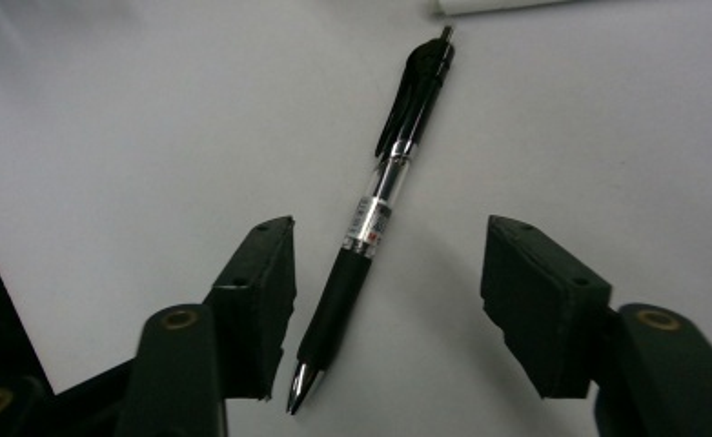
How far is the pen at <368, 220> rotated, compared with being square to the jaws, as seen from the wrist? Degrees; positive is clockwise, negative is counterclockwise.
25
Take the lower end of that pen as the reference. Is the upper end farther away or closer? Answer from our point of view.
farther away
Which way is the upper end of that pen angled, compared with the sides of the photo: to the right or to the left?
to the right
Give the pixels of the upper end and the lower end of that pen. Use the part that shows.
<445, 25> and <292, 414>
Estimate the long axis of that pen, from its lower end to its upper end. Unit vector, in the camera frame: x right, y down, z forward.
[0.36, -0.90, 0.23]
